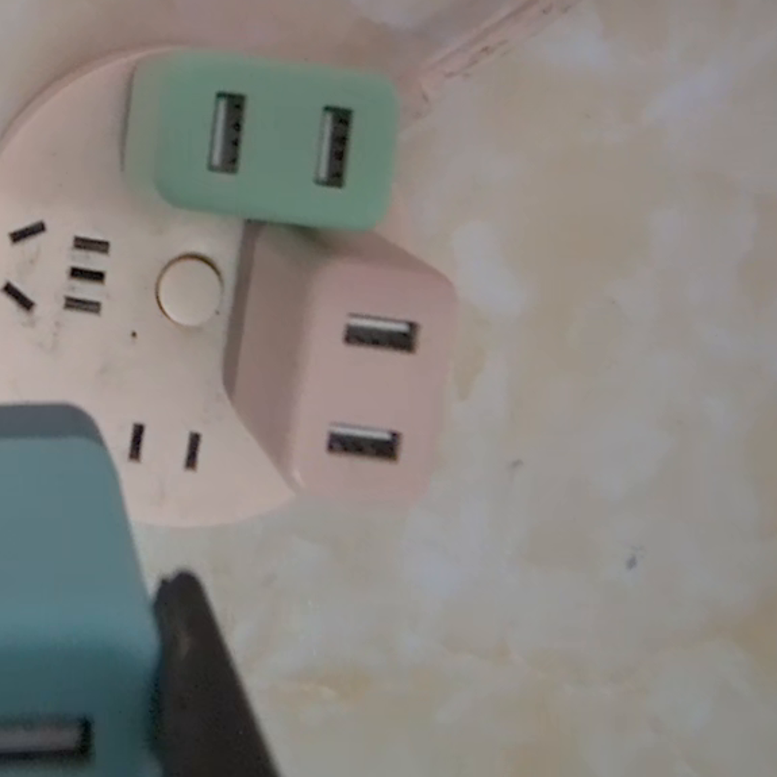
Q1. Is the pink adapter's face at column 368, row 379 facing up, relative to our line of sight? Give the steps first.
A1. Normal (right, down, forward): x=0.37, y=0.35, z=-0.86
Result: No

